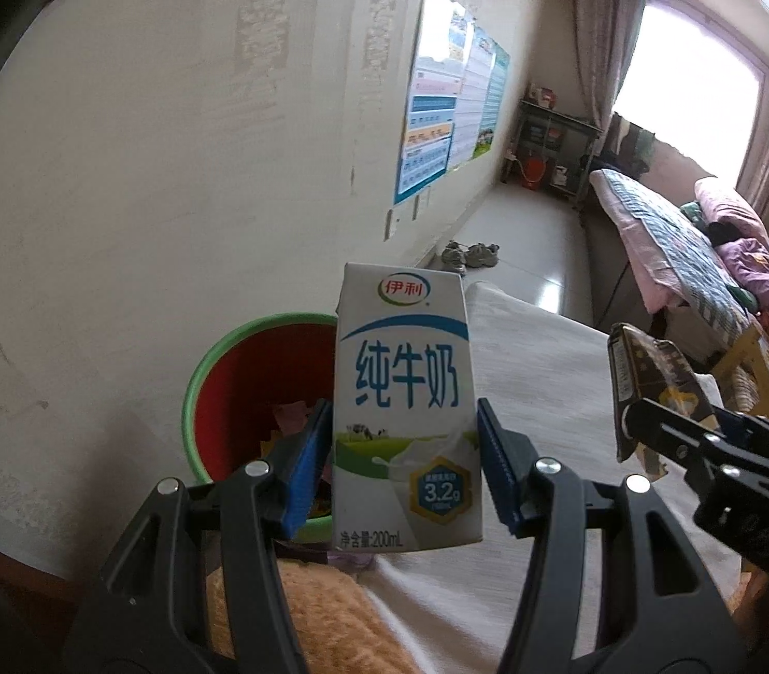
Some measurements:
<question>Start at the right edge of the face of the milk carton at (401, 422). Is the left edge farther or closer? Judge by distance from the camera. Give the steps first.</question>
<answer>Normal (right, down, forward): [0.10, -0.43, -0.90]
Result: Closer</answer>
